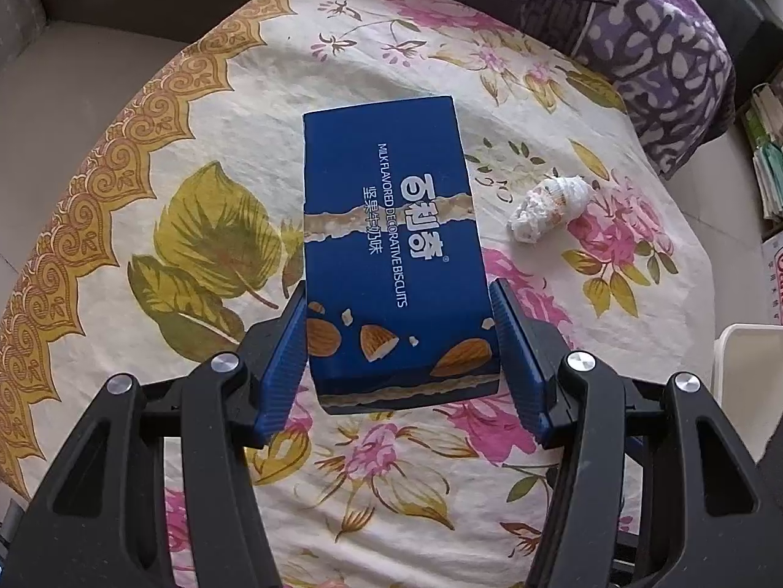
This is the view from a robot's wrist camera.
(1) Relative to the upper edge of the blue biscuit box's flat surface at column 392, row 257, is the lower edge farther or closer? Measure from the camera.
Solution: closer
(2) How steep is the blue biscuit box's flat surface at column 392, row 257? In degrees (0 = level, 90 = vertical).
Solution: 12 degrees
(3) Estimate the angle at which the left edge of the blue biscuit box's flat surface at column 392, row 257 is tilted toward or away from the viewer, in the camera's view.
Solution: 3 degrees away
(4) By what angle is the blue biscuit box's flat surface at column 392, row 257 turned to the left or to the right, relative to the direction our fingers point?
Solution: 3 degrees left
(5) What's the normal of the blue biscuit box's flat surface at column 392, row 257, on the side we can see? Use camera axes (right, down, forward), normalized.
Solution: [-0.05, -0.13, -0.99]
